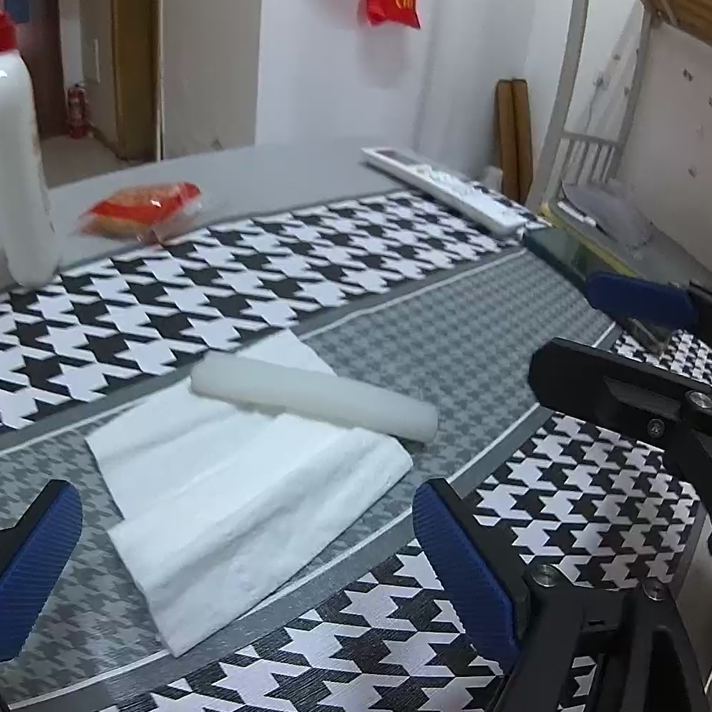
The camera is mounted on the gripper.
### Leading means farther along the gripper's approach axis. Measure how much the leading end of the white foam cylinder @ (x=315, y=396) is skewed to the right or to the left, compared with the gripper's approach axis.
To the left by 74 degrees

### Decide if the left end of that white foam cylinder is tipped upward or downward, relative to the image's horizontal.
Upward

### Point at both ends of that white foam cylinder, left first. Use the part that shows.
(x=192, y=368) and (x=438, y=423)

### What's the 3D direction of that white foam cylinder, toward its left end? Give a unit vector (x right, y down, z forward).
[-0.98, -0.21, -0.02]

